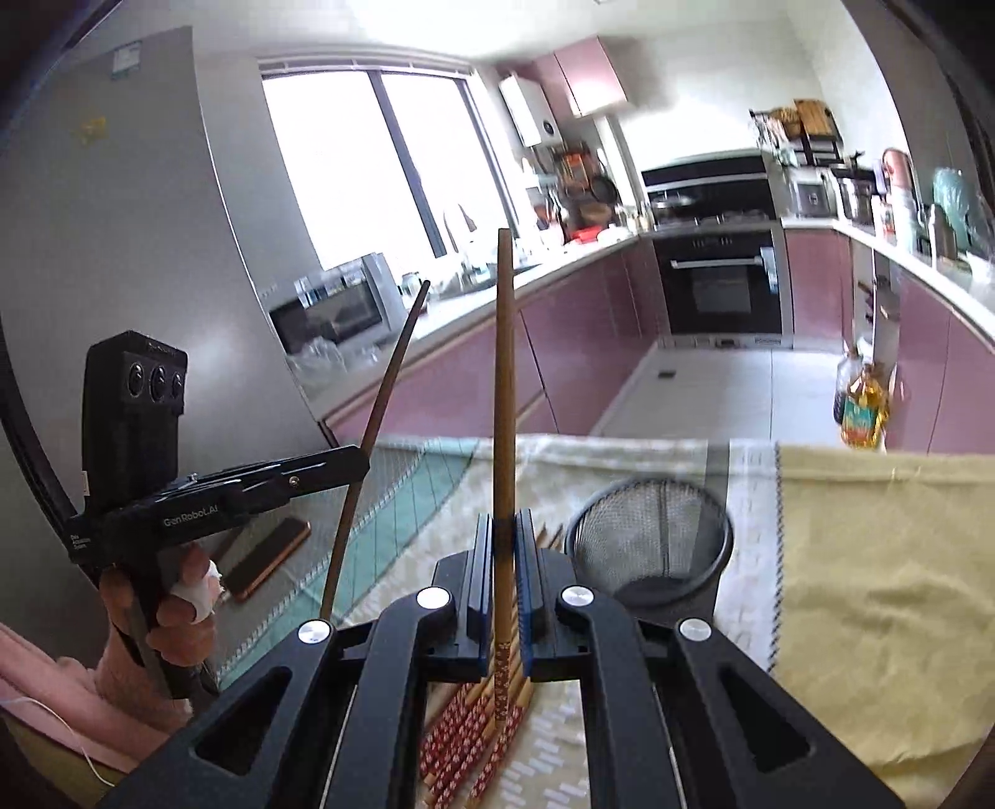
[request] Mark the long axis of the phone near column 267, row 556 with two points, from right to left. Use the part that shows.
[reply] column 306, row 519 and column 229, row 594
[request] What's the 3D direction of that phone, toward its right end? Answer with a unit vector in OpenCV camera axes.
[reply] x=0.54, y=-0.52, z=0.66
